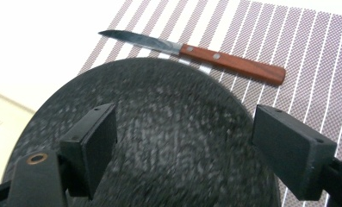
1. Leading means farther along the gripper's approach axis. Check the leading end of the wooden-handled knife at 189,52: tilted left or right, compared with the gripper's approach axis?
Left.
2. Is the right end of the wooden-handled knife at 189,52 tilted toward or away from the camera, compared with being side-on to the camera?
Toward.
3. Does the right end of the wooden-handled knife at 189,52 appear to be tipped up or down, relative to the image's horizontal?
Down.
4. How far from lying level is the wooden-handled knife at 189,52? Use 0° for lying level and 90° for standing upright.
5 degrees.
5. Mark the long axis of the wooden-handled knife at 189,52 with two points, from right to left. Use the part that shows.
284,78 and 99,28
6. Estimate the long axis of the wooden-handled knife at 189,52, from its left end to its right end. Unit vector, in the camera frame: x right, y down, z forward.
x=0.87, y=0.35, z=-0.34
